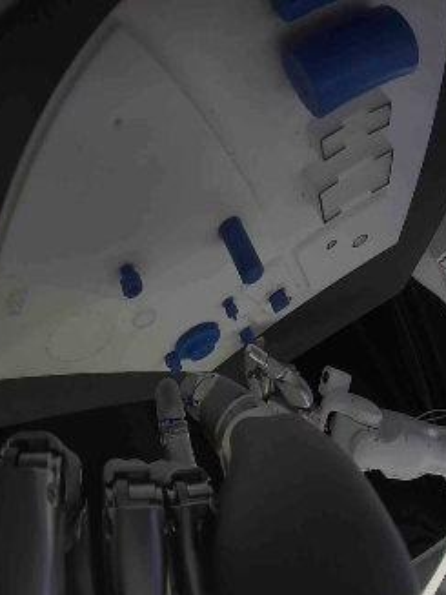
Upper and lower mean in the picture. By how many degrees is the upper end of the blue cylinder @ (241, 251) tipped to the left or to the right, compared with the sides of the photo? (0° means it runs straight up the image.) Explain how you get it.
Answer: Ends: upper (226, 220); lower (256, 281)
Result: to the left by 26°
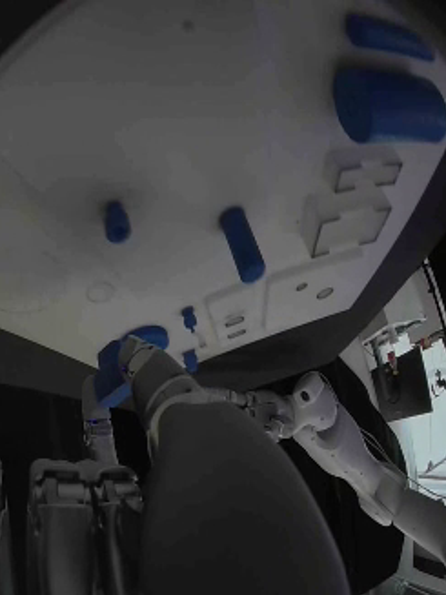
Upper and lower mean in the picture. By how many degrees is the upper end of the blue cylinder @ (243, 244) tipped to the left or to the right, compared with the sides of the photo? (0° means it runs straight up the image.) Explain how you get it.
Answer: Ends: upper (228, 208); lower (255, 281)
Result: to the left by 21°
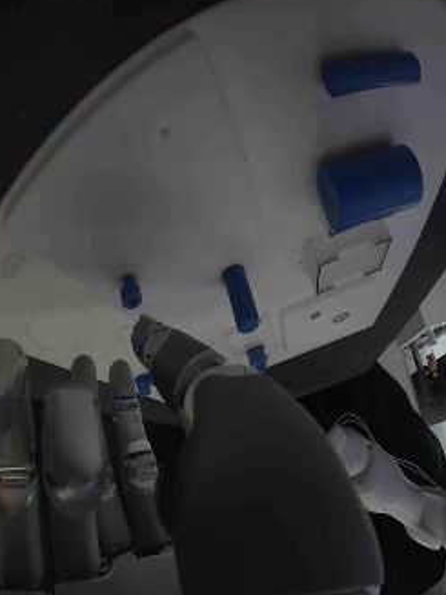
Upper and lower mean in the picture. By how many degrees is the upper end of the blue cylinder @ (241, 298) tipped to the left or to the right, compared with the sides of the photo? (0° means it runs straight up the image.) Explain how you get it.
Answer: Ends: upper (231, 265); lower (250, 331)
Result: to the left by 16°
